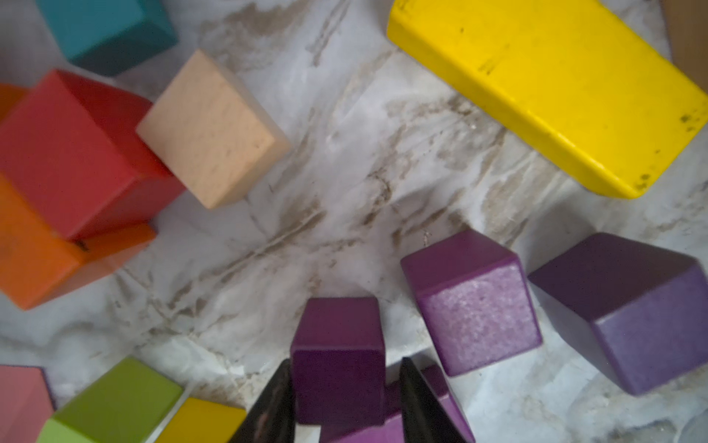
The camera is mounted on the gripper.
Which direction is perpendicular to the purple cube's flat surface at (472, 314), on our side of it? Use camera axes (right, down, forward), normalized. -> [-0.02, 0.14, -0.99]
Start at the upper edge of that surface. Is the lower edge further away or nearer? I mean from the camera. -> further away
